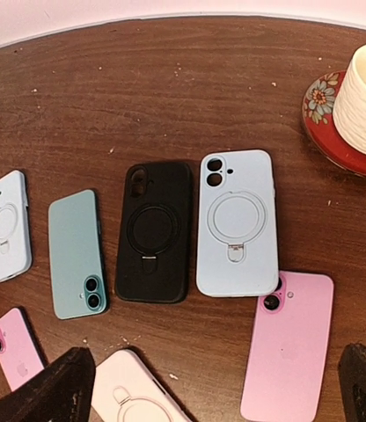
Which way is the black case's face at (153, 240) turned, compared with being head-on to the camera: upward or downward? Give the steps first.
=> Normal (right, down, forward): (-0.25, -0.33, -0.91)
Result: up
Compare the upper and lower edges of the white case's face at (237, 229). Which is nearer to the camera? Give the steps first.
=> Normal (right, down, forward): (-0.29, -0.40, -0.87)
Result: lower
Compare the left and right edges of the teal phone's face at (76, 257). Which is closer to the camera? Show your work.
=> Normal (right, down, forward): (-0.25, -0.34, -0.90)
Result: right
